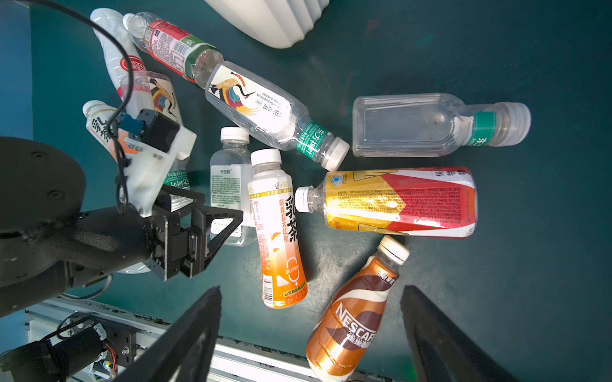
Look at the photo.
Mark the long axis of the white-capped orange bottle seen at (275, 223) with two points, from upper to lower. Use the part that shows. (264, 149) and (288, 306)
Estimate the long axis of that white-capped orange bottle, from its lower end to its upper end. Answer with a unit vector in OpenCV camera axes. x=-0.17, y=-0.99, z=0.02
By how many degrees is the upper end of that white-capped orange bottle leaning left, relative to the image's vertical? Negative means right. 9
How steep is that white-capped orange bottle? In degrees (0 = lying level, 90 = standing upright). 1 degree
